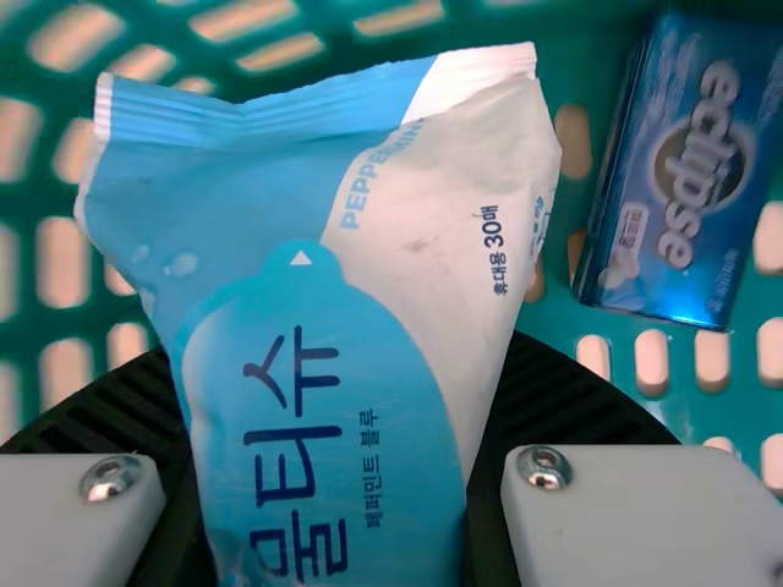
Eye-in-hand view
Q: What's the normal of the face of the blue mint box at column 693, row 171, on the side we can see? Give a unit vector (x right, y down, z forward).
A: (-0.13, 0.15, -0.98)
